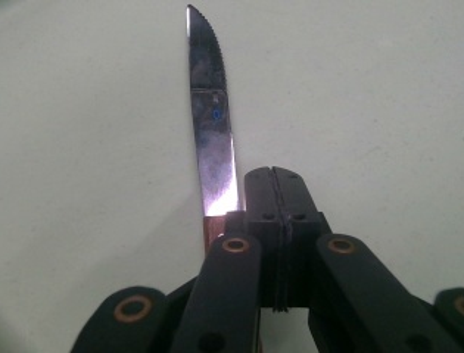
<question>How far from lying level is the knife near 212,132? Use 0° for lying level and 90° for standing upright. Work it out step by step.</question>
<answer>Ends: upper 198,4; lower 224,247
Axis, lower to upper (right, down, forward): (-0.12, -0.92, 0.38)
Up: (0.05, -0.38, -0.92)
Result: 0°.</answer>
